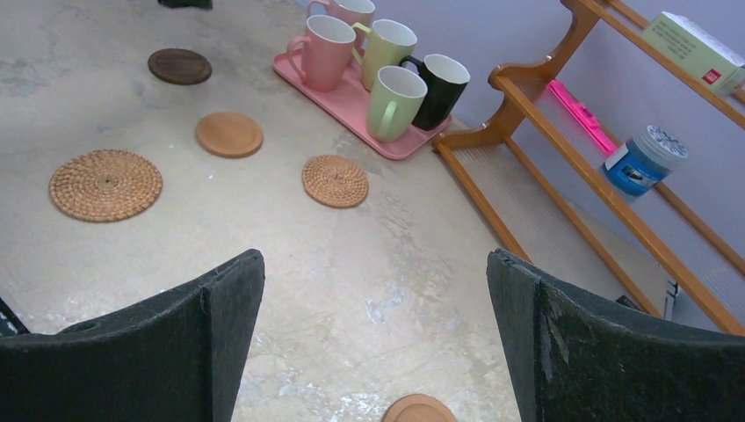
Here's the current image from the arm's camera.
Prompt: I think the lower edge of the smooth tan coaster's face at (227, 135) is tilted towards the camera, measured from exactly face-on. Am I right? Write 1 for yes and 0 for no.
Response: 1

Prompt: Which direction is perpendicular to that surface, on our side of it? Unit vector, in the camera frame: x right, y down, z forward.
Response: (0.29, -0.61, -0.74)

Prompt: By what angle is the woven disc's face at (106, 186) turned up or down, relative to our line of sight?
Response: 41° up.

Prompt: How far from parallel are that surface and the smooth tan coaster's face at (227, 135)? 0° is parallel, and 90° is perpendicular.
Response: 0°.

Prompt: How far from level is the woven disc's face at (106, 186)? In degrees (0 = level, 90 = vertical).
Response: 0°.

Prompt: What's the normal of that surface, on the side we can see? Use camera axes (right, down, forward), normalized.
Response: (0.30, -0.61, -0.73)

